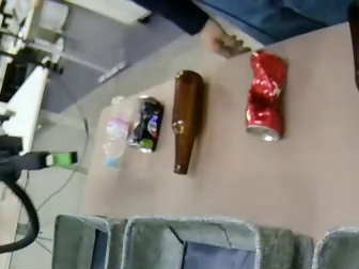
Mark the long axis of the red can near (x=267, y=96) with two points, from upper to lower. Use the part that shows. (x=270, y=52) and (x=261, y=139)
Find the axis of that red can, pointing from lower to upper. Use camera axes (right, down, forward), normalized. (0.22, -0.95, 0.23)
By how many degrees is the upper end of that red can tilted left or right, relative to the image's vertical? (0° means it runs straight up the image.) 6 deg right.
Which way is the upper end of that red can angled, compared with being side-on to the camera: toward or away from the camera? Away.
